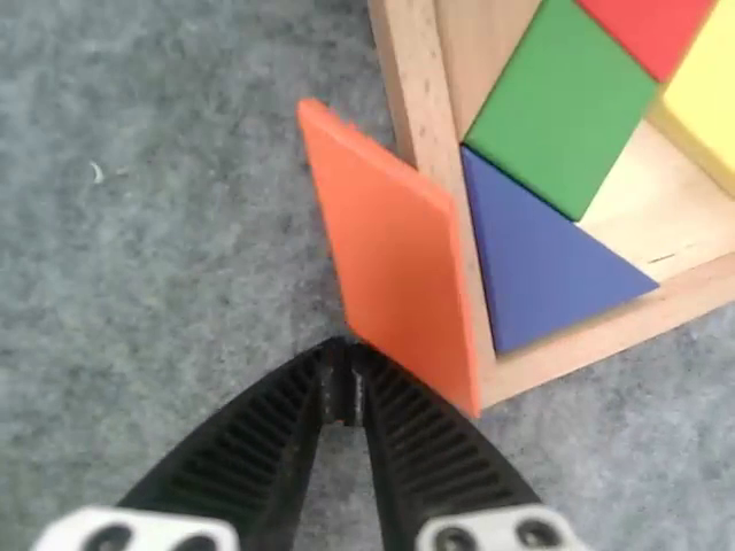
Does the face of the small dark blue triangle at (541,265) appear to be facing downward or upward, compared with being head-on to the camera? downward
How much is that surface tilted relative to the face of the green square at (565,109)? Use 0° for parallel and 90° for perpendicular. 1°
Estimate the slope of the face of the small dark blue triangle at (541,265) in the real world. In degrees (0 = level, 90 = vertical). 0°
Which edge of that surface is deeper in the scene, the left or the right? the right edge
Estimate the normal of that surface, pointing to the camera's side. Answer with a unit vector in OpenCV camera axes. x=0.36, y=0.26, z=-0.90
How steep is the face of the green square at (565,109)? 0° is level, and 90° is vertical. 2°
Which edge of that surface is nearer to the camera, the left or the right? the left edge
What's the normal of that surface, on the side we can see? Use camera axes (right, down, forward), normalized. x=0.34, y=0.25, z=-0.91
